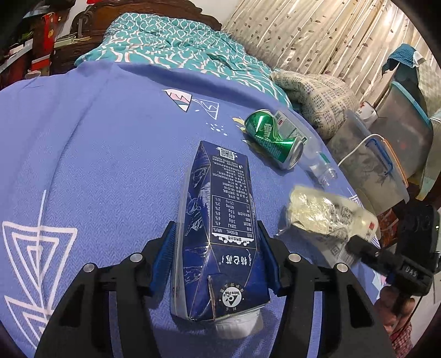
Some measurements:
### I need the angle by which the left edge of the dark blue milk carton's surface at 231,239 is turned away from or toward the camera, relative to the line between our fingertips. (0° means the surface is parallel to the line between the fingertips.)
Toward the camera by 22°.

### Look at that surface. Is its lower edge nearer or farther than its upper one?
Nearer.

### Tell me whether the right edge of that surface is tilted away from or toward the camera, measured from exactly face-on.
Away from the camera.

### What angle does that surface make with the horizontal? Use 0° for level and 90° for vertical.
3°.

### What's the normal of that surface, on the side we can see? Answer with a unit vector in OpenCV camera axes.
(0.40, -0.58, -0.70)

